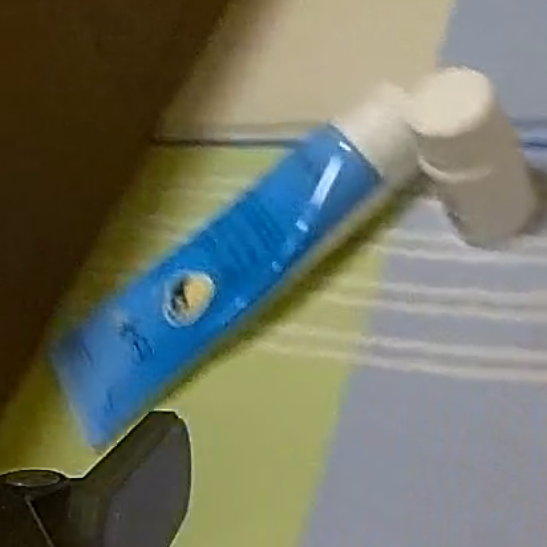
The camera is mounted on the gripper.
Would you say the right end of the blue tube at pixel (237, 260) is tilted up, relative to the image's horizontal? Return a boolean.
true
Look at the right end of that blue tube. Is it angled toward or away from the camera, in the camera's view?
toward
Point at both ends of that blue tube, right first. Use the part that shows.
(416, 111) and (60, 409)
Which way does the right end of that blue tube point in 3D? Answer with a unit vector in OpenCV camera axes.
x=0.76, y=-0.63, z=-0.17
